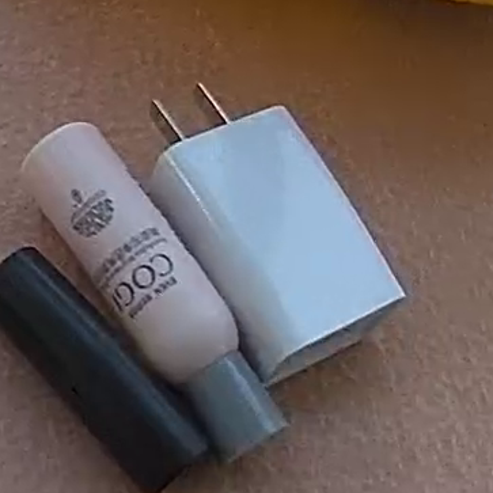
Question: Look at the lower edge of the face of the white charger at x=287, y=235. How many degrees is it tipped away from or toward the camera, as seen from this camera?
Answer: toward the camera by 31°

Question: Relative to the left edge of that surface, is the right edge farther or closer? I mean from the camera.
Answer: farther

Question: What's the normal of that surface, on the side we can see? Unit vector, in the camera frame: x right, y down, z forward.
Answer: (0.29, -0.48, -0.83)

